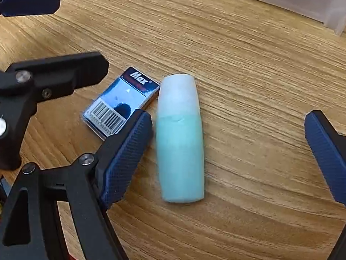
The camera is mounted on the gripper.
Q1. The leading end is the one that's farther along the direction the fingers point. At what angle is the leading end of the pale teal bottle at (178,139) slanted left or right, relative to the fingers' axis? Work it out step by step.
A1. Ends: upper (176,74); lower (183,202)
Axis, lower to upper (right, down, forward): (-0.02, -0.94, 0.35)
Fingers: (0.21, -0.56, 0.80)
Result: 10 degrees left

